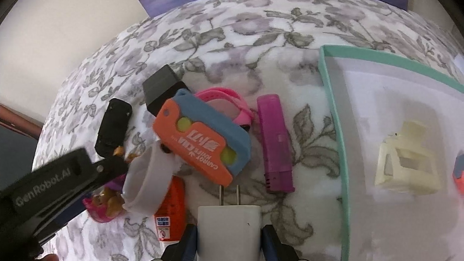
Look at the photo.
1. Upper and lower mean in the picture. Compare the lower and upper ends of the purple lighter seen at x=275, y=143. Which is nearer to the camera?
The lower end.
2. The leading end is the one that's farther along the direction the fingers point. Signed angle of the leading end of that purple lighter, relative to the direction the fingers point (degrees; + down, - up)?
-63
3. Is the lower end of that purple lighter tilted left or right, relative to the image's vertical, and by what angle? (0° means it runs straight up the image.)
Right by 6°.
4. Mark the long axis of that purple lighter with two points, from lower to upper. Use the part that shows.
x=279, y=193 and x=268, y=94
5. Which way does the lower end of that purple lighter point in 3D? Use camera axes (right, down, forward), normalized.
x=0.02, y=0.88, z=-0.47
